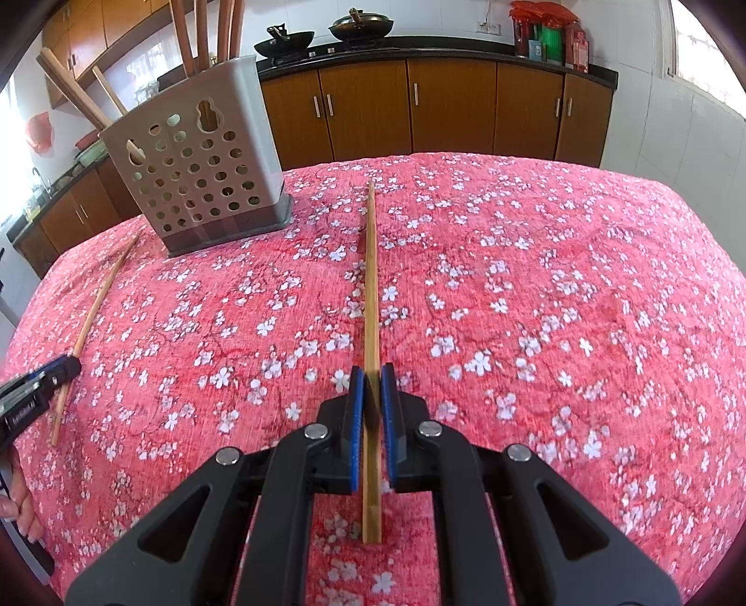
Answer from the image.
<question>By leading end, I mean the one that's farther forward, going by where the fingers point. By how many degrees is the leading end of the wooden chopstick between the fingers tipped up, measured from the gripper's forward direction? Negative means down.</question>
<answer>35</answer>
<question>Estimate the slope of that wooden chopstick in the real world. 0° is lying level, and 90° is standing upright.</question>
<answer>0°.</answer>
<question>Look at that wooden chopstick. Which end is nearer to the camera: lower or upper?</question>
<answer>The lower end.</answer>
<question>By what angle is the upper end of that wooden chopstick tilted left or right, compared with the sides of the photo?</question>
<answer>0°.</answer>
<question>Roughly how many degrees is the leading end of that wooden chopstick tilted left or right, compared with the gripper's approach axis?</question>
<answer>0°.</answer>
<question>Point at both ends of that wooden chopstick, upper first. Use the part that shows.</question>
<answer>x=371, y=180 and x=373, y=542</answer>
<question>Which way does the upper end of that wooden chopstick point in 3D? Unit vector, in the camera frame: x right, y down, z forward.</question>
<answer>x=-0.01, y=-0.76, z=0.65</answer>
